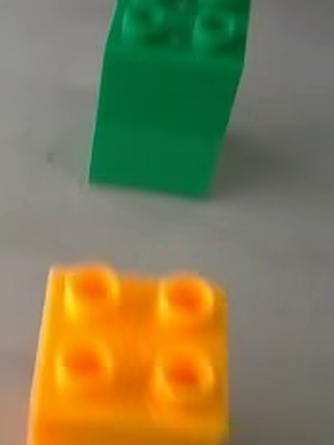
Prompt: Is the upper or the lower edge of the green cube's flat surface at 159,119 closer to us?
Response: the upper edge

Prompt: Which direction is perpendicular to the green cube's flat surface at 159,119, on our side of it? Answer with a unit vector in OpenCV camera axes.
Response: (-0.03, 0.55, -0.83)

